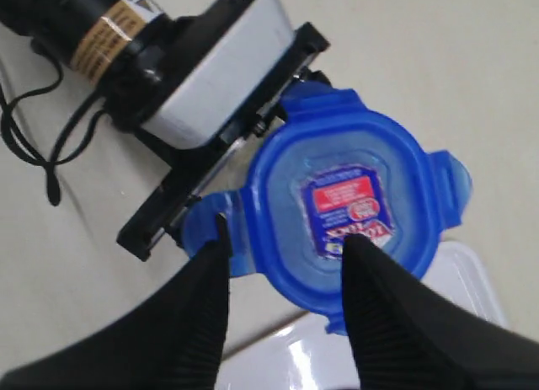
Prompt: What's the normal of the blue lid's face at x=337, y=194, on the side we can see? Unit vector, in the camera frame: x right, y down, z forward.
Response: [0.22, 0.01, -0.98]

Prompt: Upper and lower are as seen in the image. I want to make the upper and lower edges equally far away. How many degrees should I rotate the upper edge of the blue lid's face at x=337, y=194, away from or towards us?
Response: turn it 1° away from us

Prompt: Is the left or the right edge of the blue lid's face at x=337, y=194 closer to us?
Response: left

